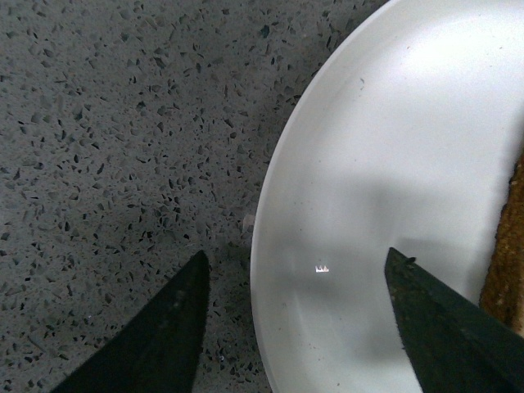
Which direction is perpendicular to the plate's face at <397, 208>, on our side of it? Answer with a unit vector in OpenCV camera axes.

[0.11, 0.03, -0.99]

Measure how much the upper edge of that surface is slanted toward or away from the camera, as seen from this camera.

4 deg toward

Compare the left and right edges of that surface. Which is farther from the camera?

Right

